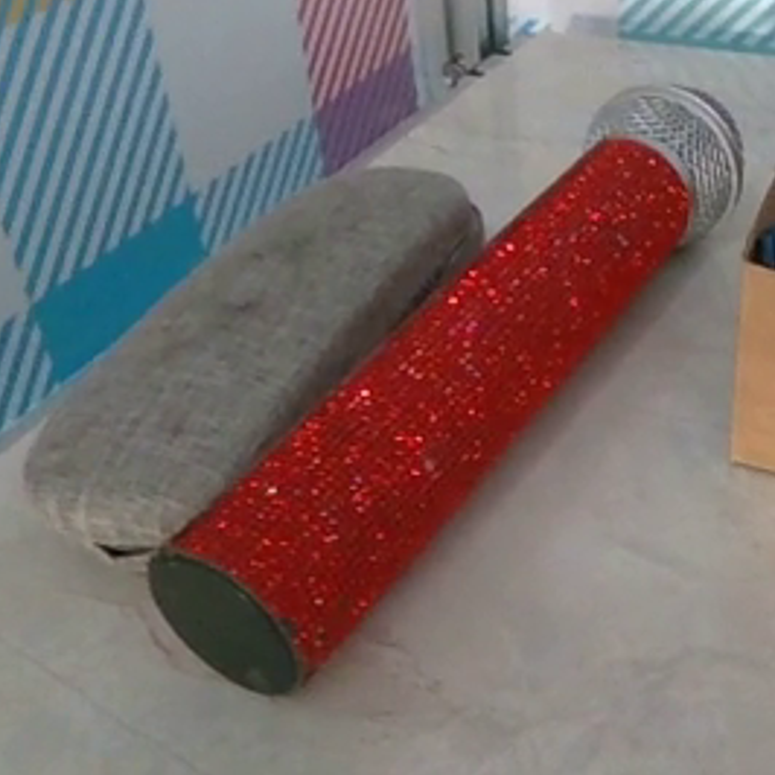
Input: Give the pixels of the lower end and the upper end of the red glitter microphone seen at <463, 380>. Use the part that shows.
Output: <201, 657> and <722, 107>
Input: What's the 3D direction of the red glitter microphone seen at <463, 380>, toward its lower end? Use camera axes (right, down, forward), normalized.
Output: [-0.57, 0.57, -0.59]
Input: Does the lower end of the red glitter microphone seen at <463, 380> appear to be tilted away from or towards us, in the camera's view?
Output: Towards us.
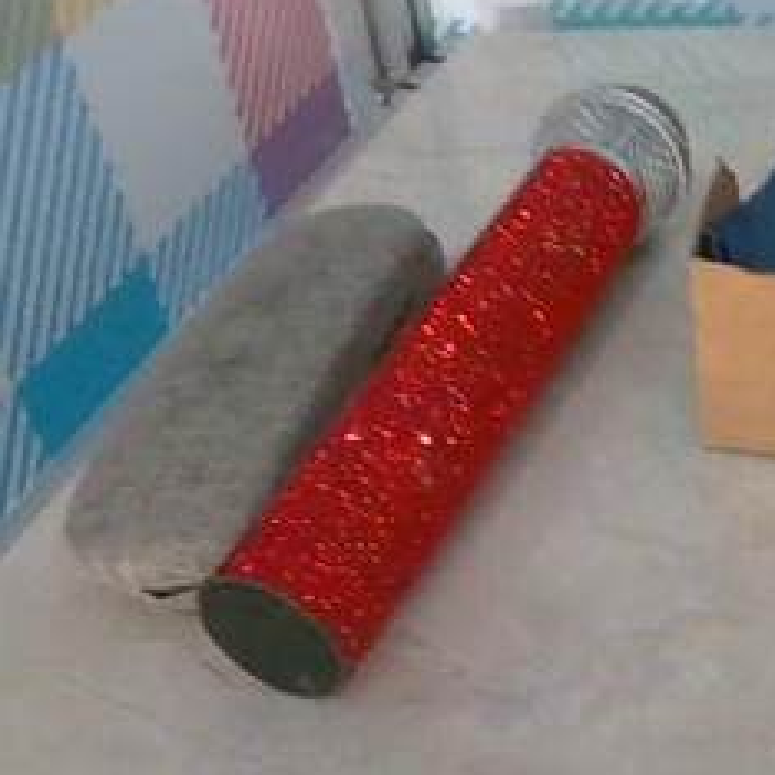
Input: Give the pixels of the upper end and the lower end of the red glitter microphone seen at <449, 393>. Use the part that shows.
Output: <659, 99> and <250, 673>
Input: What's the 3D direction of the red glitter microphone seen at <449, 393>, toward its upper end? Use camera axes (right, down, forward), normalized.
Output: [0.47, -0.61, 0.64]
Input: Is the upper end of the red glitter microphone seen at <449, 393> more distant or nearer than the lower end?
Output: More distant.
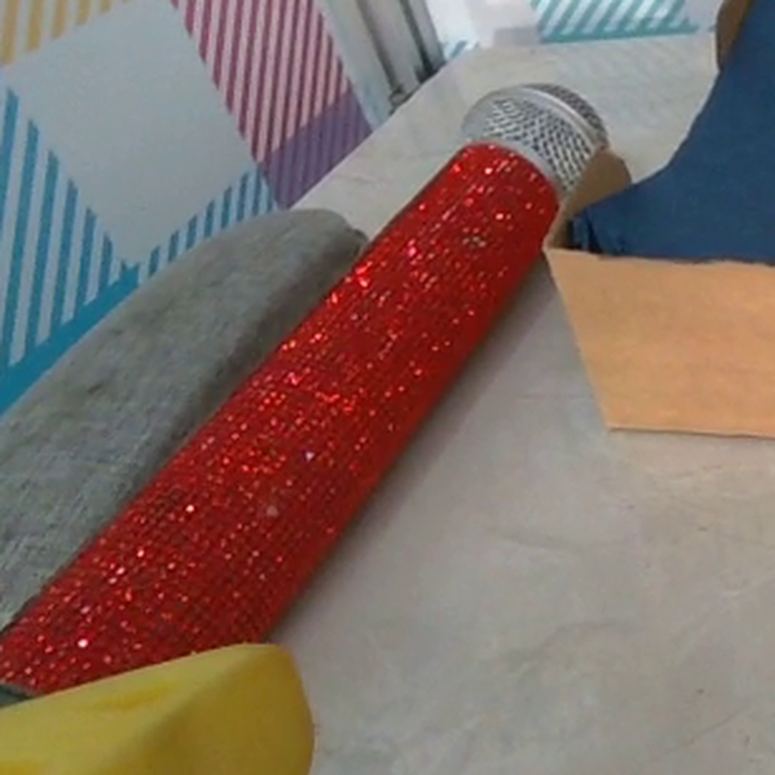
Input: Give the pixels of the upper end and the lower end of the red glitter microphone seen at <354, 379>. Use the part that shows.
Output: <588, 104> and <66, 719>
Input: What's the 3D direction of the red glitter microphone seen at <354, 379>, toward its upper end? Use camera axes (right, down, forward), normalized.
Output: [0.51, -0.68, 0.52]
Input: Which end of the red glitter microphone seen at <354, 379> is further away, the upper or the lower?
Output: The upper end.
